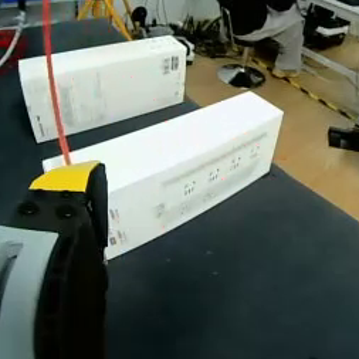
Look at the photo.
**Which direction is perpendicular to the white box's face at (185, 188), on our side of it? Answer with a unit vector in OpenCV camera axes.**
(0.57, 0.60, -0.56)

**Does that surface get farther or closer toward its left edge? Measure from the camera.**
Closer

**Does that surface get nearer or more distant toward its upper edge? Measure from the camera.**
Nearer

